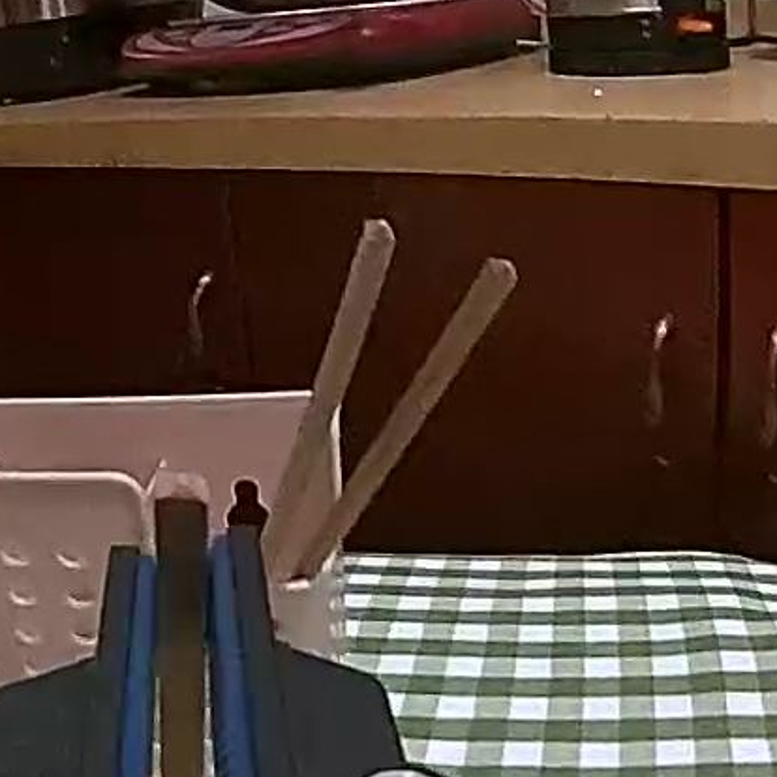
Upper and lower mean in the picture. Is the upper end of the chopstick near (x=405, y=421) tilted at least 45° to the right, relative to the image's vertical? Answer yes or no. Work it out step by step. Ends: upper (x=508, y=261); lower (x=299, y=580)
Result: no
